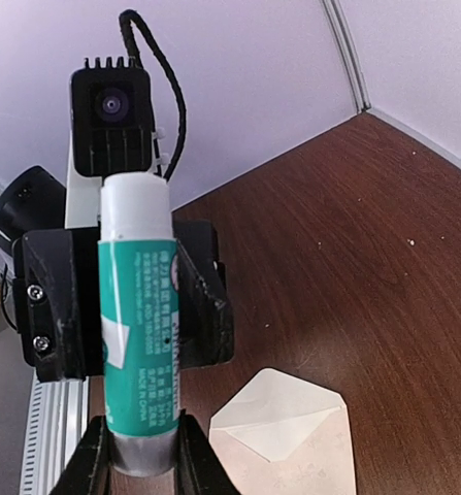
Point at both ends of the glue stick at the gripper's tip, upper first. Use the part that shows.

(133, 172) and (142, 476)

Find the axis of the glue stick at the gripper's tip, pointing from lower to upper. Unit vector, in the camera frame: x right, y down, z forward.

(-0.04, -1.00, 0.05)

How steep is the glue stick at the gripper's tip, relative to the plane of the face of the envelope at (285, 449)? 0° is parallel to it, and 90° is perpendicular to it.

40°.

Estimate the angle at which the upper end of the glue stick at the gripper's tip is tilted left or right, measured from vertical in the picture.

2° left.

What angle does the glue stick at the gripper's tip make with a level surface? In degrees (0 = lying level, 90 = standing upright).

41°.

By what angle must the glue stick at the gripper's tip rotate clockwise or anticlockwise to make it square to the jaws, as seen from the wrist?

Turn it 1° clockwise.

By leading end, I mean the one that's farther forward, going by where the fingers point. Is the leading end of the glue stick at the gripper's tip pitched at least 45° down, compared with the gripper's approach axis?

No.

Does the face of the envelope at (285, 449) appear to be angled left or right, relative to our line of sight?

Left.

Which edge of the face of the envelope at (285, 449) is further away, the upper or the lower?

Upper.

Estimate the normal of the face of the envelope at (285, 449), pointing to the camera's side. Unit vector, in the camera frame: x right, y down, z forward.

(-0.35, -0.66, -0.66)

